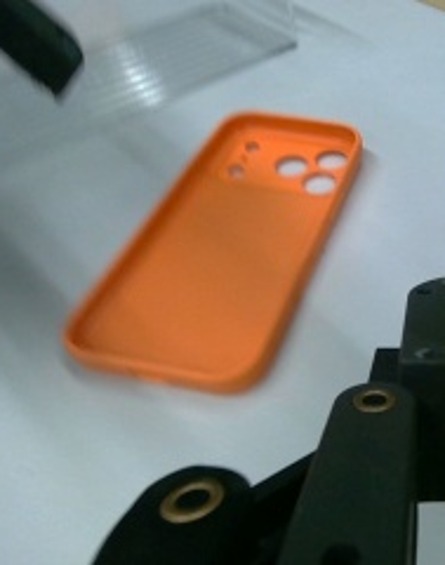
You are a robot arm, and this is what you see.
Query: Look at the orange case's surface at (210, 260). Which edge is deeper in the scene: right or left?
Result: left
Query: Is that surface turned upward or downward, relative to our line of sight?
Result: up
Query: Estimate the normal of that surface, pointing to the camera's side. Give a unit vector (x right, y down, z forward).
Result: x=-0.26, y=-0.64, z=-0.72
